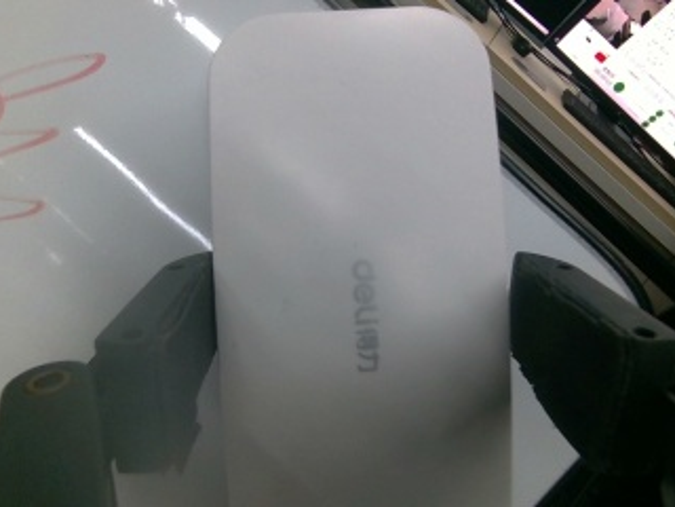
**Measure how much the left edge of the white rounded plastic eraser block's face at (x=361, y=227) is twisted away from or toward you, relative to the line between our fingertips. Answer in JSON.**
{"direction": "none", "degrees": 0}

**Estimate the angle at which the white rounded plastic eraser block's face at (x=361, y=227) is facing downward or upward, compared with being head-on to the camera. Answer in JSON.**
{"direction": "up", "degrees": 8}

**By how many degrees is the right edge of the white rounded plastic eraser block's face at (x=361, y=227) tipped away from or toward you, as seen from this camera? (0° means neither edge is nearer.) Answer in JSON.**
{"direction": "away", "degrees": 5}

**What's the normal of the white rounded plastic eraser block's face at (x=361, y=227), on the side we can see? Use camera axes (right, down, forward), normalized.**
x=0.04, y=-0.08, z=-1.00

